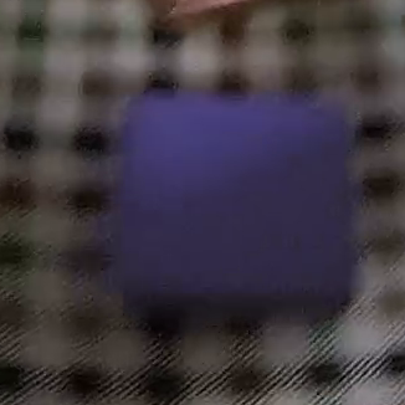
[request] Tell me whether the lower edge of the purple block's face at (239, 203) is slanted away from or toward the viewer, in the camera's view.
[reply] toward
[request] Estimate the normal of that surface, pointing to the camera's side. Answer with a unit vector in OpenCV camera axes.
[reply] [-0.02, -0.26, -0.96]
